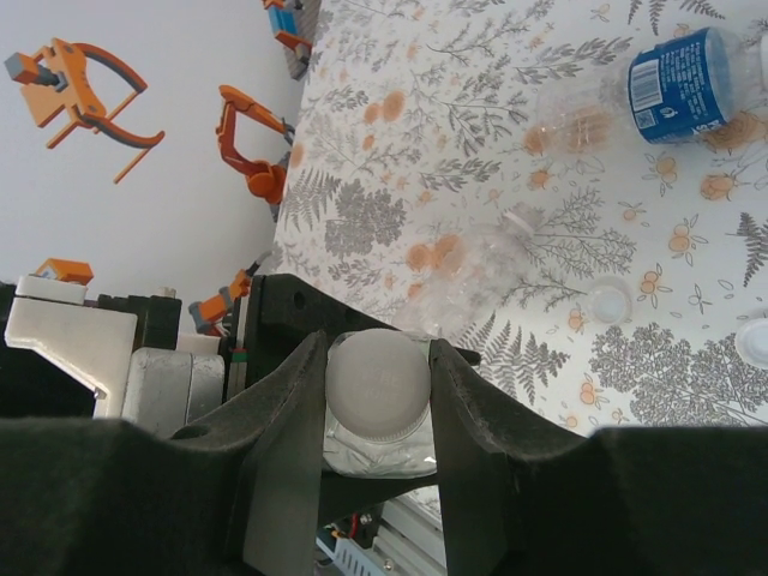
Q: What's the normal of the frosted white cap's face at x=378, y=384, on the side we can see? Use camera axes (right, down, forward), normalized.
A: [0.05, -0.23, -0.97]
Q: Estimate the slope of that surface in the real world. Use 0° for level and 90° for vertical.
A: 50 degrees
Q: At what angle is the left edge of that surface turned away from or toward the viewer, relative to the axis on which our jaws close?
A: toward the viewer by 3 degrees
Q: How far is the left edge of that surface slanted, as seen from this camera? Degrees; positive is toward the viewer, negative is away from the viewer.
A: 2
